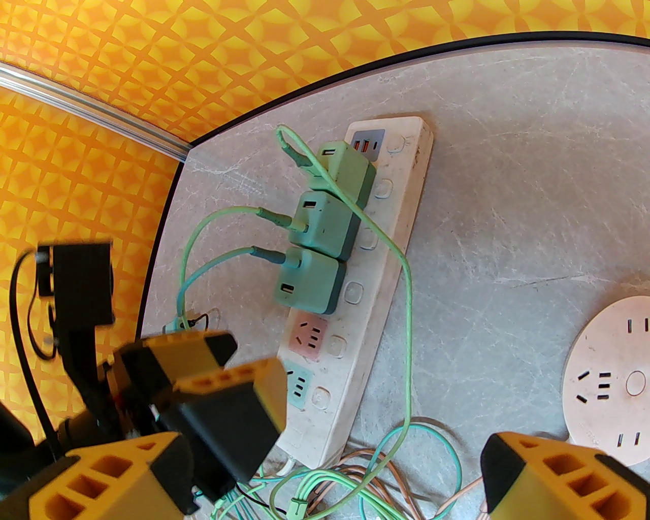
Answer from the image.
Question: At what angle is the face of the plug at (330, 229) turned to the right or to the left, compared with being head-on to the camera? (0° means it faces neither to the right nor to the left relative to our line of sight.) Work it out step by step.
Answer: Normal (right, down, forward): [0.69, 0.11, -0.72]
Result: 44 degrees to the right

